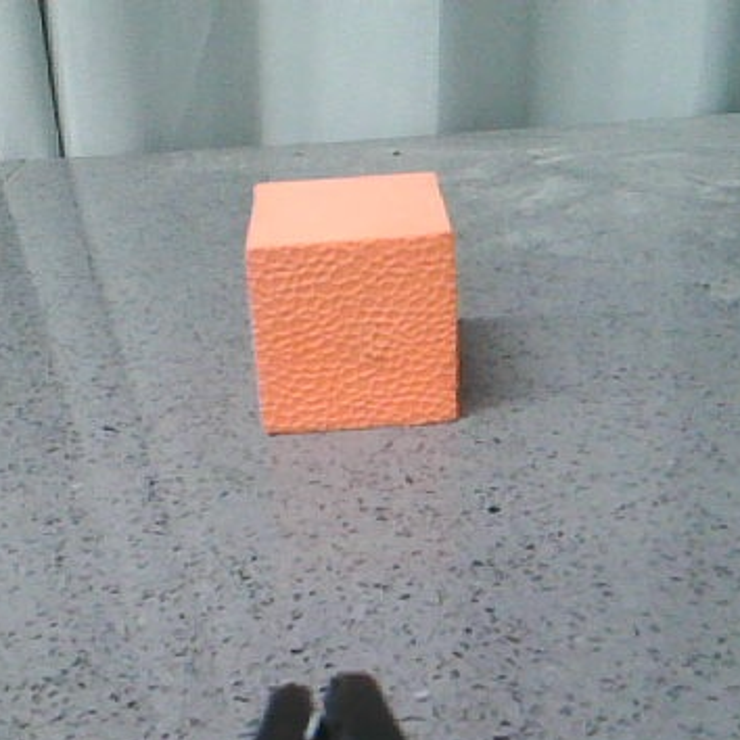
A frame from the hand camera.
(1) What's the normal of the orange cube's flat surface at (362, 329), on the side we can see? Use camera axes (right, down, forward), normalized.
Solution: [0.08, 0.45, -0.89]
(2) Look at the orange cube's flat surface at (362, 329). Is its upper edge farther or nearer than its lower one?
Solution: Nearer.
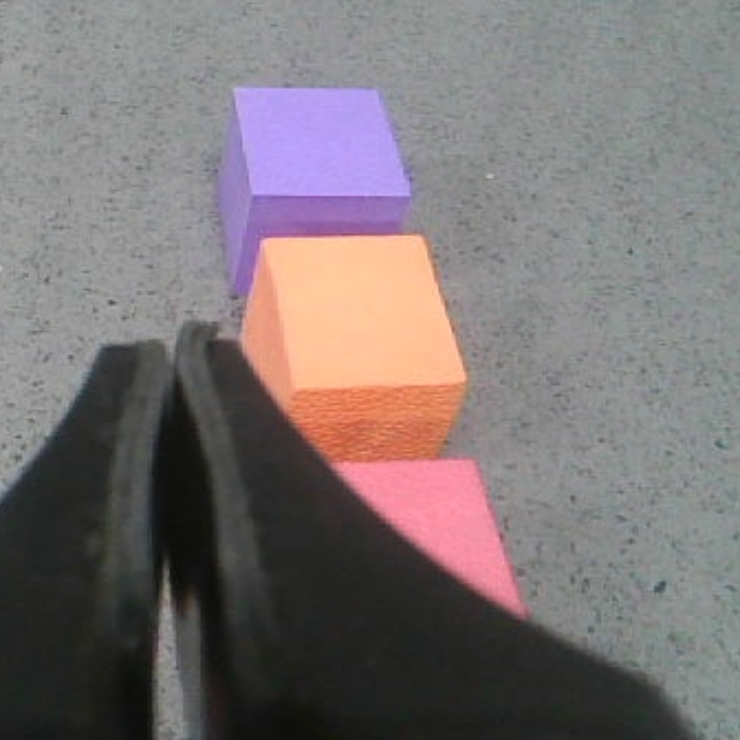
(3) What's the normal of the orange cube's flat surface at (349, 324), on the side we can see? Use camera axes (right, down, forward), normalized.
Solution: [0.21, -0.56, -0.80]
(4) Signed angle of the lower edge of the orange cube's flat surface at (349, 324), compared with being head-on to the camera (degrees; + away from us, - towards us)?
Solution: -37
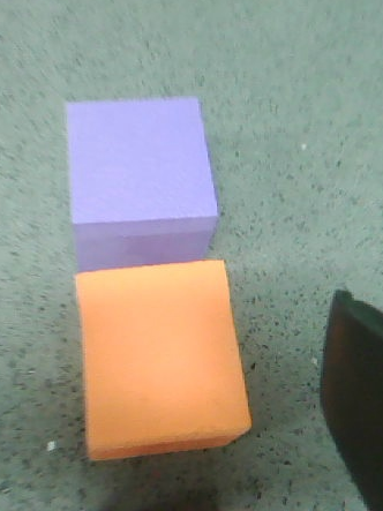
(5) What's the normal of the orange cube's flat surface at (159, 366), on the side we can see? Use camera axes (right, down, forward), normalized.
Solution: [0.12, -0.39, -0.91]
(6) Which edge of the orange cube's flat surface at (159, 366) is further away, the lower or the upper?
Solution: The upper edge.
